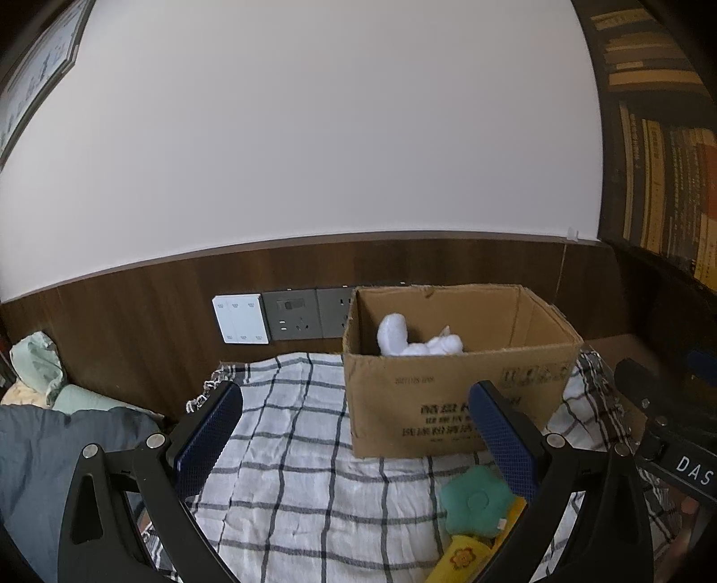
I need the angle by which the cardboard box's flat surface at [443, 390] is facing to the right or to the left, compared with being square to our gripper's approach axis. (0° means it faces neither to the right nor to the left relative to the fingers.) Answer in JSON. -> {"direction": "left", "degrees": 5}
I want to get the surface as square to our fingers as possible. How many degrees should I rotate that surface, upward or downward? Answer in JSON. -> {"turn": "up", "degrees": 11}
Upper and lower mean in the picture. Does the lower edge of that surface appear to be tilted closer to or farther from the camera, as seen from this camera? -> farther
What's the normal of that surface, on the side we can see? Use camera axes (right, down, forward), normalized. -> x=-0.07, y=0.40, z=-0.92
